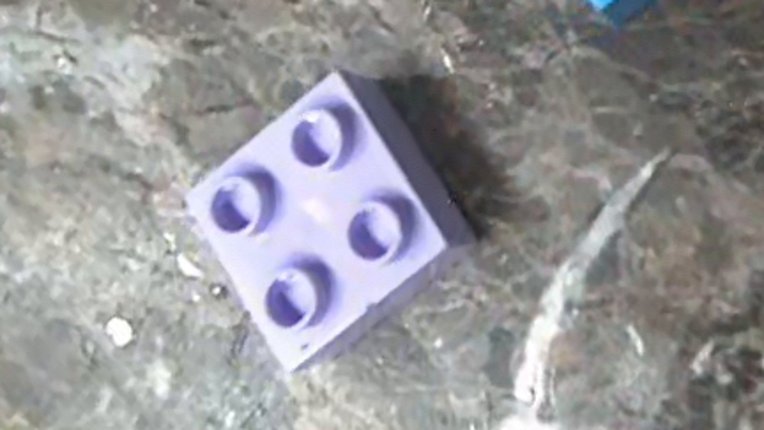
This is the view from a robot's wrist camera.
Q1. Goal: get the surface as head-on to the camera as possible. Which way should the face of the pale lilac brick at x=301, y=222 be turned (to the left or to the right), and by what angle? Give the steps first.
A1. Normal (right, down, forward): (-0.29, 0.00, -0.96)
Result: Turn it 21 deg to the right

